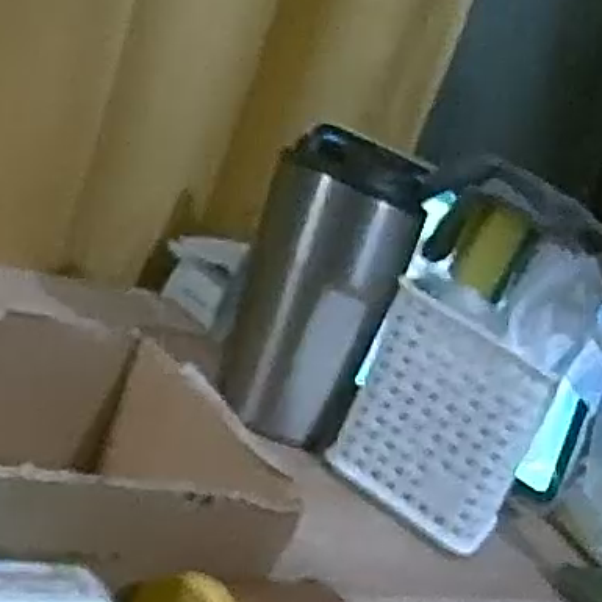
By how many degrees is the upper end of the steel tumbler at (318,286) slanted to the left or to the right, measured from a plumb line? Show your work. Ends: upper (370,137); lower (258,434)
Axis, lower to upper (right, down, forward): x=0.38, y=-0.89, z=-0.24
Up: x=0.42, y=-0.89, z=-0.19
Result: Left by 2°
